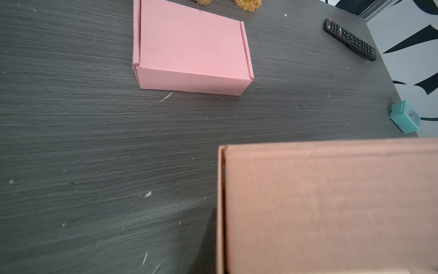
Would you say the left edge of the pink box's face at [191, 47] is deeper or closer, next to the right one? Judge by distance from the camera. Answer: closer
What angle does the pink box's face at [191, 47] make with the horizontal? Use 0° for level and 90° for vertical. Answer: 2°
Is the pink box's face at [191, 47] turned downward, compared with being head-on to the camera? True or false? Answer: false
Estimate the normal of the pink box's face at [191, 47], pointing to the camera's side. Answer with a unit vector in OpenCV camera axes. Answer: x=0.33, y=-0.24, z=-0.91
